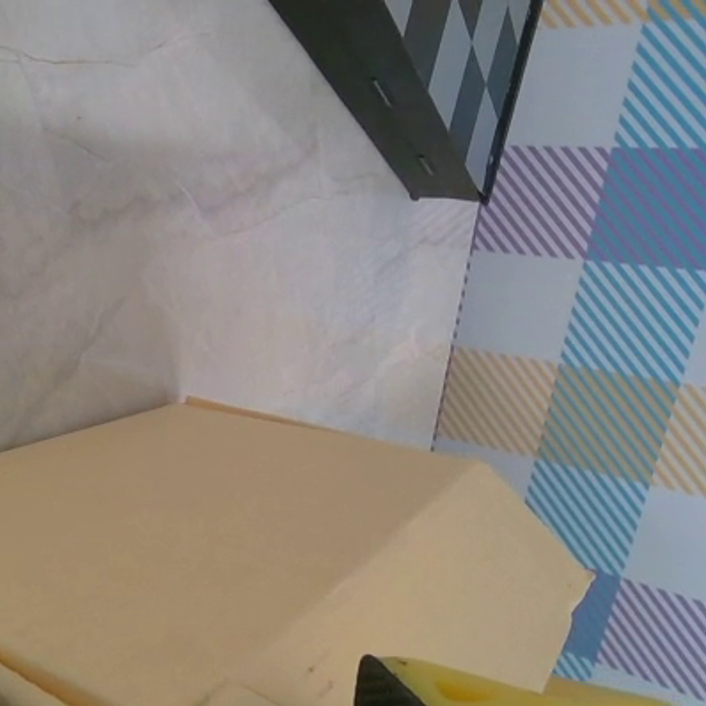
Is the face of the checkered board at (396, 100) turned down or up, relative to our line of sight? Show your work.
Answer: Normal (right, down, forward): [-0.24, 0.97, -0.08]
Result: down
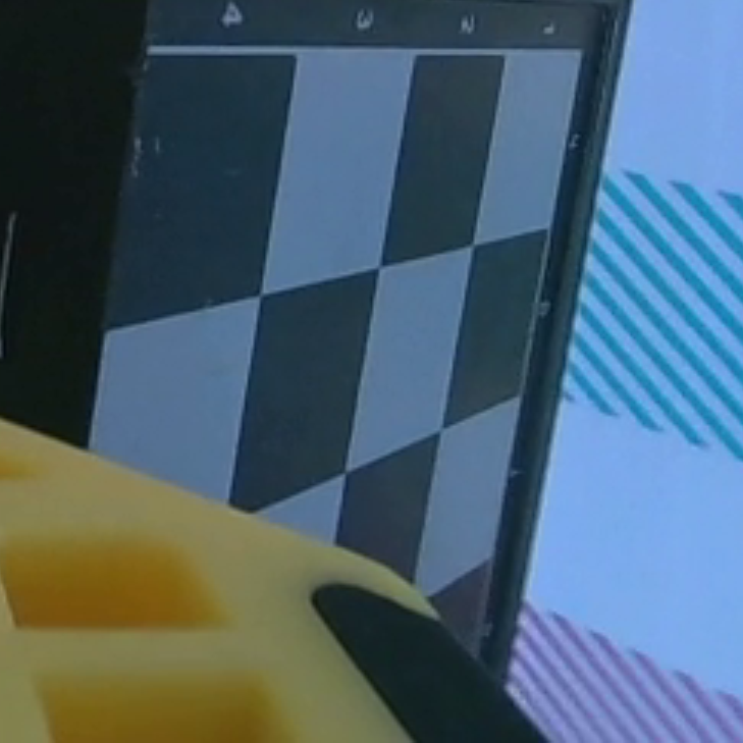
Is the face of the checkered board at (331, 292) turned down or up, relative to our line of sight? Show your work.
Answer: Normal (right, down, forward): [0.86, 0.31, -0.39]
Result: down
